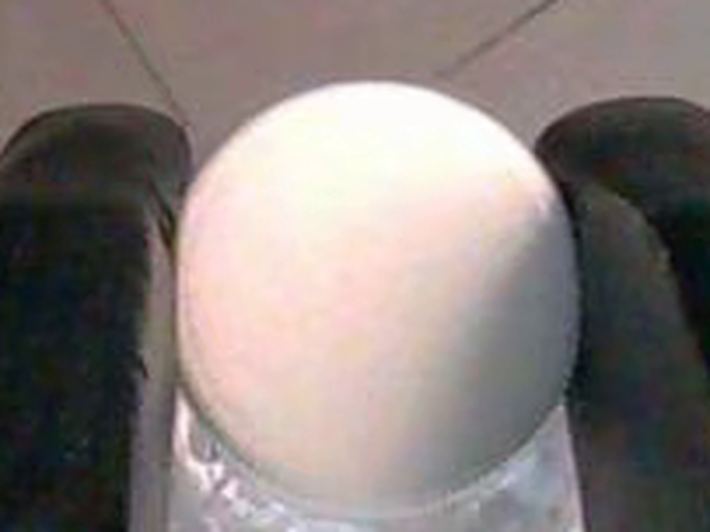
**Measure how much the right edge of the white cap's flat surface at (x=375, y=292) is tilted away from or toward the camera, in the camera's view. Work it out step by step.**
Normal (right, down, forward): [0.07, -0.16, -0.98]
Result: 5 degrees away

